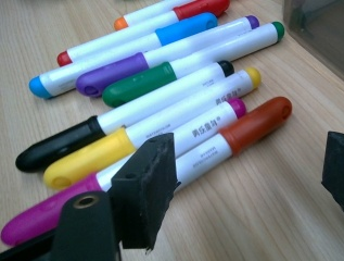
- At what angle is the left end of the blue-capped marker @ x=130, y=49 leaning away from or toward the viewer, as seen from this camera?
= 2 degrees away from the viewer
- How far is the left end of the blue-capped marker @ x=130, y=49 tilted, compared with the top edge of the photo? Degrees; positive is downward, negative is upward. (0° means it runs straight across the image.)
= 21
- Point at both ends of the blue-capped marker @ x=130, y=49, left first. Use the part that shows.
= x=29, y=88 and x=215, y=16
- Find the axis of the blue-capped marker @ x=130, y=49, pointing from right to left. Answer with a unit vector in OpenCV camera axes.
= x=-0.90, y=0.43, z=0.03
